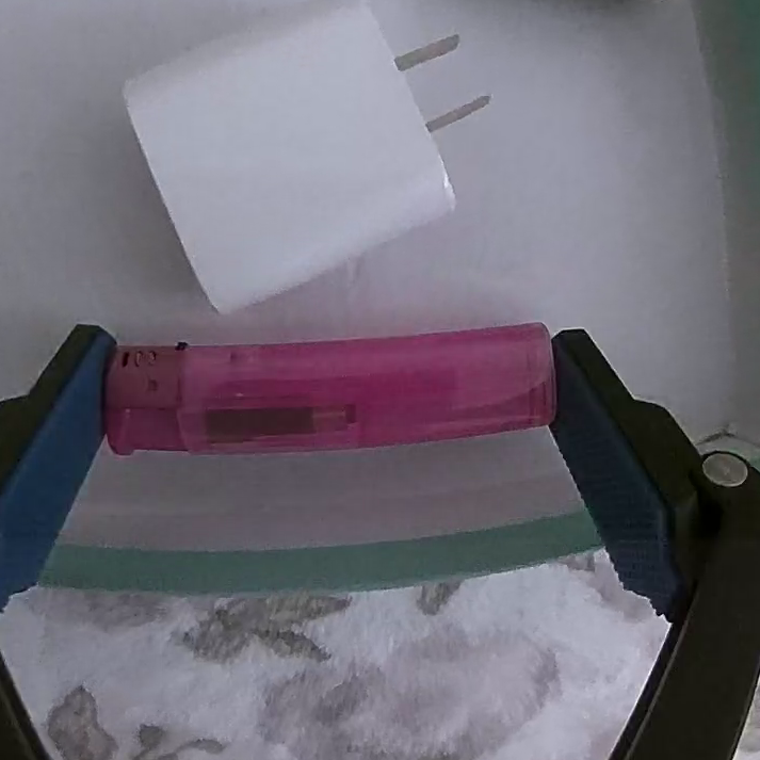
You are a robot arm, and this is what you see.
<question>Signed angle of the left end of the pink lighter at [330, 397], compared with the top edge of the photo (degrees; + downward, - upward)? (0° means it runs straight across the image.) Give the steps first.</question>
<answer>Ends: left [104, 401]; right [554, 374]
Result: 3</answer>
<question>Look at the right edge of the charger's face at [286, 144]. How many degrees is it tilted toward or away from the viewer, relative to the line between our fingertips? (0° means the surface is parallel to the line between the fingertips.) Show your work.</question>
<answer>Normal (right, down, forward): [0.14, 0.22, -0.97]
Line between the fingertips: [1.00, -0.01, 0.09]
Result: away from the viewer by 3 deg</answer>
